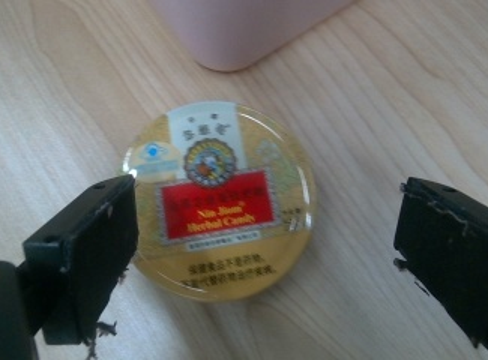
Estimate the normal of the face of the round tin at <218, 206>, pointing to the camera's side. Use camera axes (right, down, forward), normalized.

(0.07, -0.19, -0.98)

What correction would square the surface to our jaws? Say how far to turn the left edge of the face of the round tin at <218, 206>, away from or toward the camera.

Turn it away from the camera by 2°

